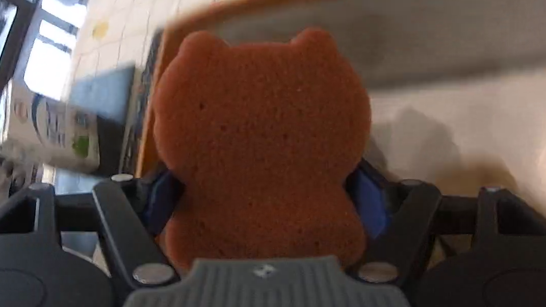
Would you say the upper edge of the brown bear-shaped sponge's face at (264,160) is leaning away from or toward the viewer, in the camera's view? Toward
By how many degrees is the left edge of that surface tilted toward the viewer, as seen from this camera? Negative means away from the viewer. 0
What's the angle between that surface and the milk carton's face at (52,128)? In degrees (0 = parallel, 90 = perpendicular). 71 degrees
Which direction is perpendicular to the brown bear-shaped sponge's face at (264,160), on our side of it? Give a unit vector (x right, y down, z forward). [0.02, 0.20, -0.98]
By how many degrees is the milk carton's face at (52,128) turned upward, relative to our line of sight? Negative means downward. 30
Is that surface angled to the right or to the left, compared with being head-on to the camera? Right
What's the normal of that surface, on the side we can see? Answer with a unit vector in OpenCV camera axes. [0.79, -0.45, -0.42]
